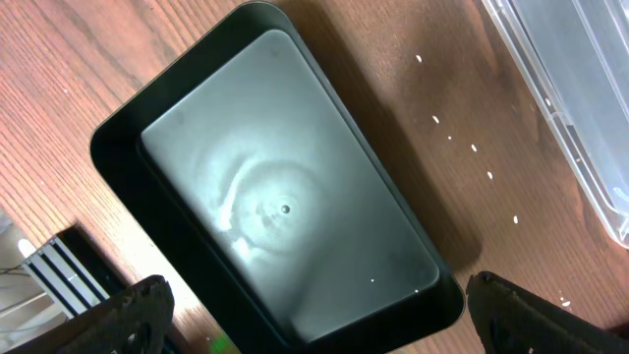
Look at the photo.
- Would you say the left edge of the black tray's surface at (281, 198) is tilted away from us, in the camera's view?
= Yes
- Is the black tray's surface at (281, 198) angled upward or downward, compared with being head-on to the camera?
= Down
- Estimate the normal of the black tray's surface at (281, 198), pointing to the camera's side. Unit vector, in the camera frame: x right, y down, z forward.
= (-0.15, 0.25, -0.96)
